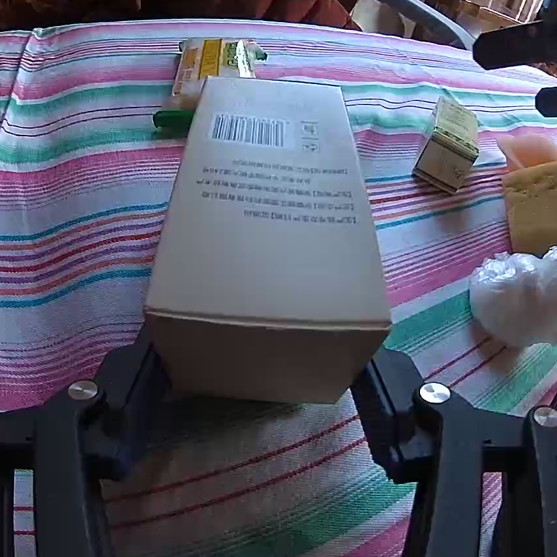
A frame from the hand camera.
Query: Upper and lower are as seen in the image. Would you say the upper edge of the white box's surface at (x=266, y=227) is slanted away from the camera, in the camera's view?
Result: yes
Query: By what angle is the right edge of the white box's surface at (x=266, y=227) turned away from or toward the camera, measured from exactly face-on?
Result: 6 deg away
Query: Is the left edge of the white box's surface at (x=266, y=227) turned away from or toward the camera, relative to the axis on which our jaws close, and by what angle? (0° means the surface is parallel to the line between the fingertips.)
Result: 3 deg toward
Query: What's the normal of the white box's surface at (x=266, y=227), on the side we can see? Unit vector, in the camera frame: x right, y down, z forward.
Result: x=0.11, y=-0.54, z=-0.83
